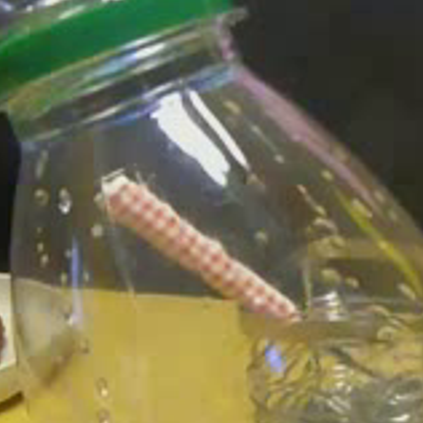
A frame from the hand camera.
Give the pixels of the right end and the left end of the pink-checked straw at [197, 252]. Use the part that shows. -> [293, 322] and [102, 181]
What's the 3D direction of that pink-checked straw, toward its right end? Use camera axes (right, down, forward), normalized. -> x=0.76, y=0.63, z=-0.13
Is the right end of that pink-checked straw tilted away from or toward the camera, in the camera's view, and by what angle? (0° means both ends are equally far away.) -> 7 degrees toward
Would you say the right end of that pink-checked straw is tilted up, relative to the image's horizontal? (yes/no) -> no
